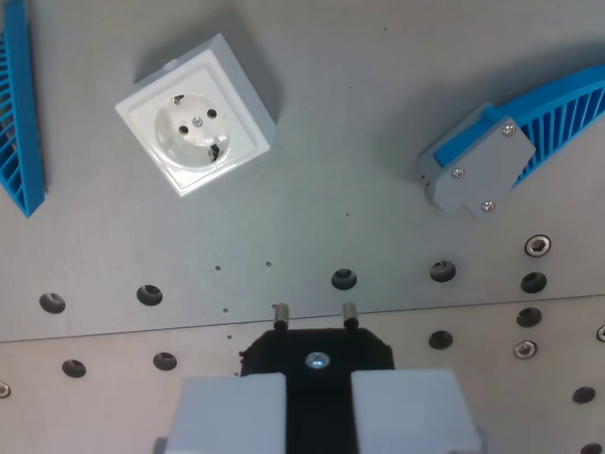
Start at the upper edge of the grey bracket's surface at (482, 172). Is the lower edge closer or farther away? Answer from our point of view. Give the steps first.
Normal (right, down, forward): x=0.07, y=0.44, z=-0.90
Result: farther away
